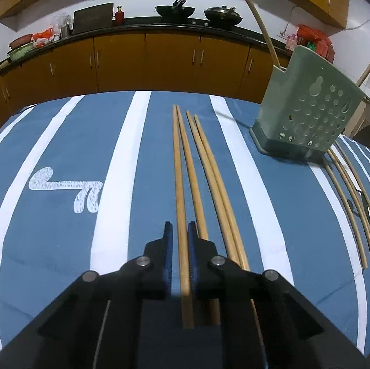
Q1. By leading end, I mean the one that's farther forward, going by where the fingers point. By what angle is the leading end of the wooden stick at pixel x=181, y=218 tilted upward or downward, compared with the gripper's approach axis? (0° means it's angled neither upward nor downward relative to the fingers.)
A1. 37° up

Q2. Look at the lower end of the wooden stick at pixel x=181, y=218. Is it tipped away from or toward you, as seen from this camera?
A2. toward

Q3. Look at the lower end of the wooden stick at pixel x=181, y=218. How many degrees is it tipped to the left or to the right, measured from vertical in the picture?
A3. 4° right

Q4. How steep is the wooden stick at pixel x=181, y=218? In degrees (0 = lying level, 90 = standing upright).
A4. 0°

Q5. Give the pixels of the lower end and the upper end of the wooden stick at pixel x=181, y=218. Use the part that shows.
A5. x=188, y=329 and x=173, y=105

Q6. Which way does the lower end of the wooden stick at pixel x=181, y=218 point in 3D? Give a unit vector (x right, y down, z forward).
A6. [0.07, 0.79, -0.61]

